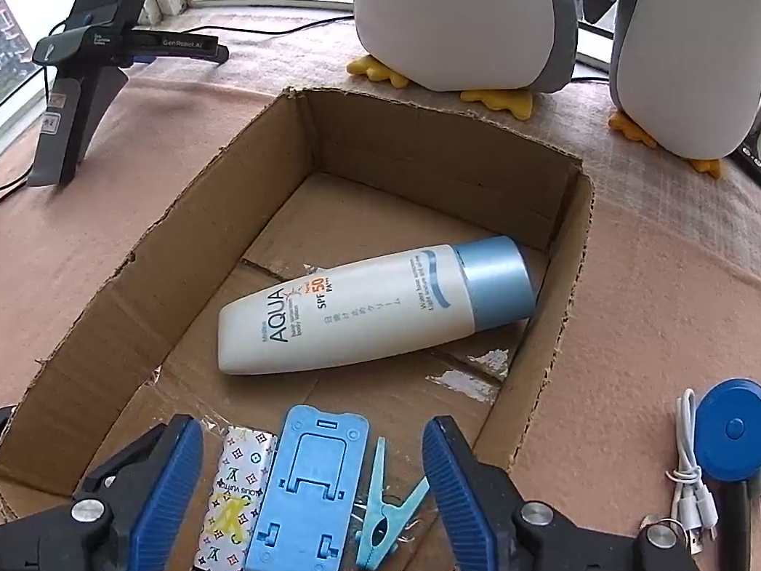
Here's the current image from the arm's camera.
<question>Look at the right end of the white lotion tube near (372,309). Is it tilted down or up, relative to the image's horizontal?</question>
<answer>Up</answer>
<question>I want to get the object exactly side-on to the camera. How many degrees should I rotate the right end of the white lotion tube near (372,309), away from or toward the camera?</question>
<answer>Turn it 3 degrees away from the camera</answer>
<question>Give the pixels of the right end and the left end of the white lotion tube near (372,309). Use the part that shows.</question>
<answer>(528,268) and (215,349)</answer>
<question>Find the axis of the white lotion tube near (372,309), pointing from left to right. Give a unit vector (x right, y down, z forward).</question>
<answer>x=0.97, y=-0.25, z=-0.01</answer>
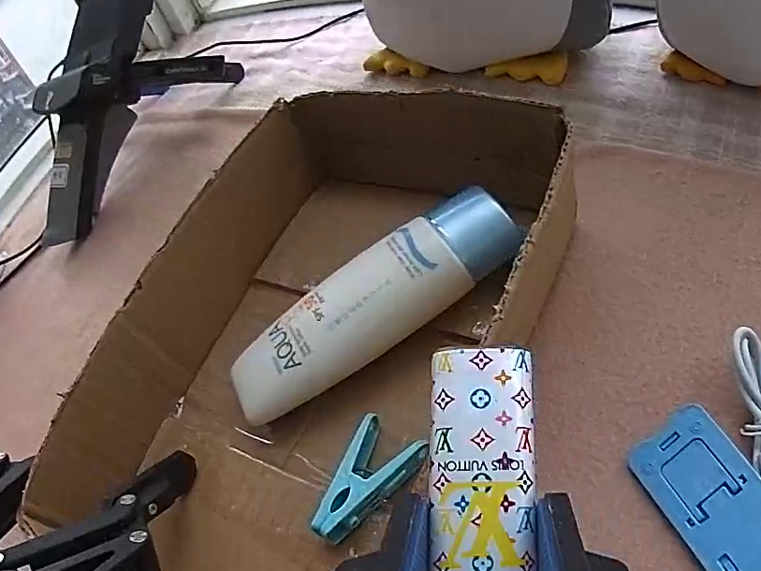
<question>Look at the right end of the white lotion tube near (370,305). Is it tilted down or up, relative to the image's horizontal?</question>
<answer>Up</answer>
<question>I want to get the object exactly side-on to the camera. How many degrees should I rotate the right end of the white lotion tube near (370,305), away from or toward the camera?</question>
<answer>Turn it 4 degrees away from the camera</answer>
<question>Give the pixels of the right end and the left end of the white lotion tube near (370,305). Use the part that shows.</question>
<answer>(509,210) and (235,404)</answer>
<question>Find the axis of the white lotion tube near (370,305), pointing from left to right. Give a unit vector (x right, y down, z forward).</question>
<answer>x=0.82, y=-0.57, z=-0.03</answer>
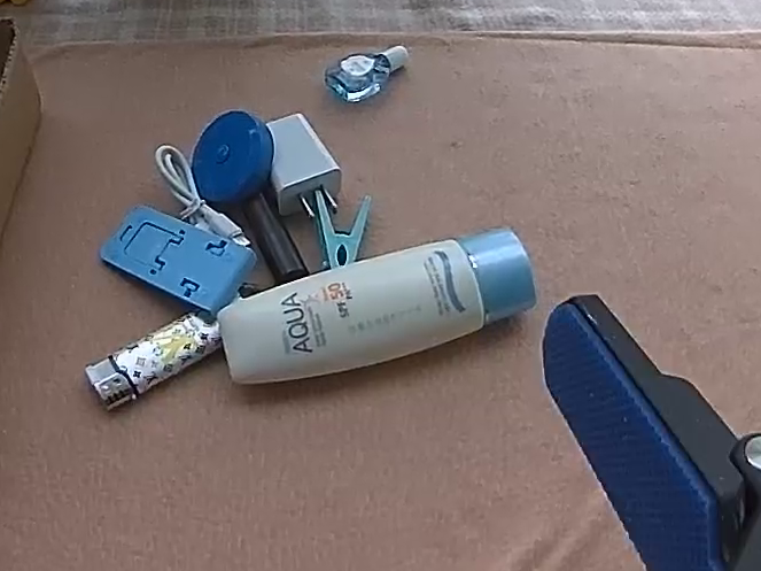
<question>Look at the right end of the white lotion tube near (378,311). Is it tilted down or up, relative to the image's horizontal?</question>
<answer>Up</answer>
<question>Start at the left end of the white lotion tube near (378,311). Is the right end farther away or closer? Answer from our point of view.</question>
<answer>Farther away</answer>
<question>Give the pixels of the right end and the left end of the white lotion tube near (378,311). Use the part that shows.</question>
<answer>(529,264) and (224,351)</answer>
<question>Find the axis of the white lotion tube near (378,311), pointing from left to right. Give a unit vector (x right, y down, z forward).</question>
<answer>x=0.95, y=-0.26, z=0.19</answer>
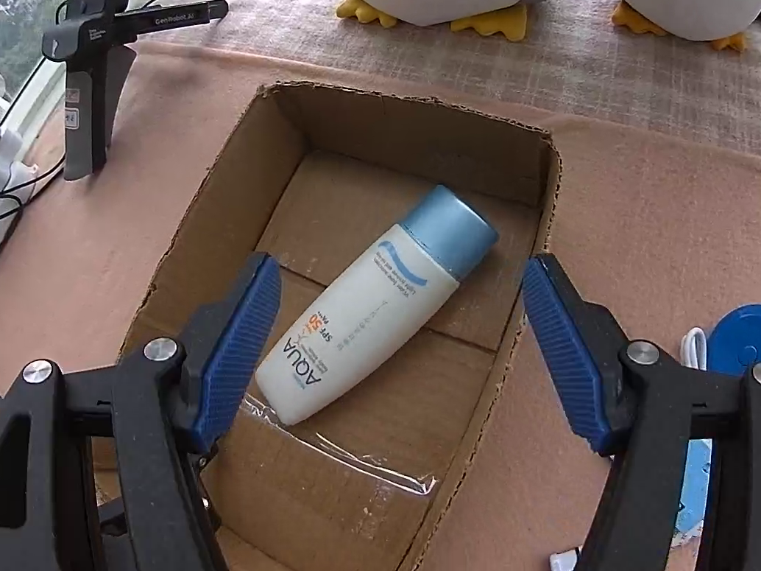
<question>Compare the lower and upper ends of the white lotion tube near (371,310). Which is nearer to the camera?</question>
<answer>Upper</answer>
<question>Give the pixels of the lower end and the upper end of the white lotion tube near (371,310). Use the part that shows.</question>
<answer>(268,408) and (469,205)</answer>
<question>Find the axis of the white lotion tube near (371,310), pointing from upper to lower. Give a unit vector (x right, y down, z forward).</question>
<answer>x=-0.68, y=0.71, z=0.16</answer>
